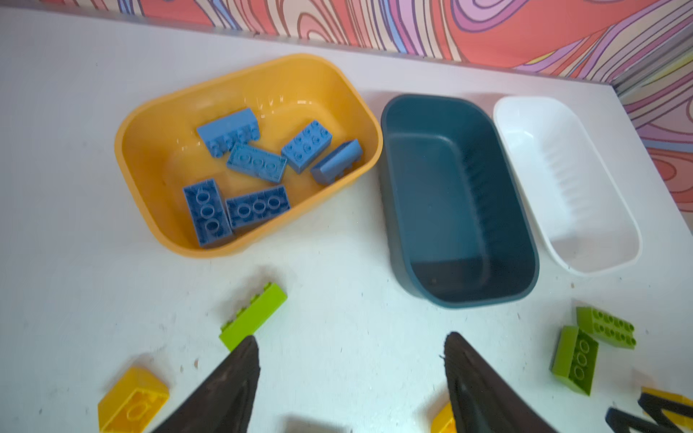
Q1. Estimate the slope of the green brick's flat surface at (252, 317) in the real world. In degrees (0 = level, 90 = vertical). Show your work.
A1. Normal (right, down, forward): (0.19, -0.32, -0.93)
Up: (0.20, -0.32, -0.93)
Result: 0°

